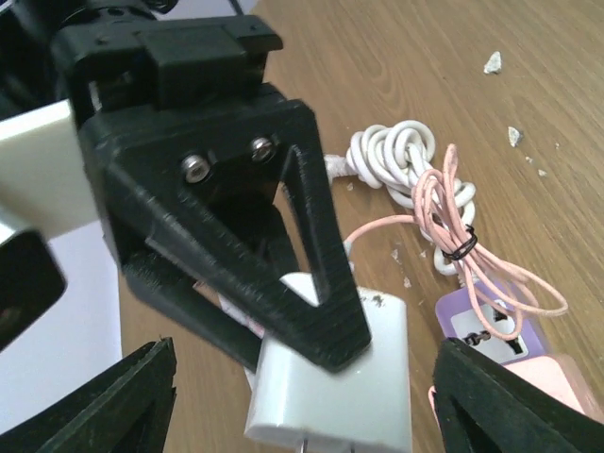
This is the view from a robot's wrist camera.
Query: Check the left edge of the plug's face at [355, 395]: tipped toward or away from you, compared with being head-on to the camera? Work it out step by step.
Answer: Normal (right, down, forward): x=0.26, y=-0.46, z=-0.85
Result: toward me
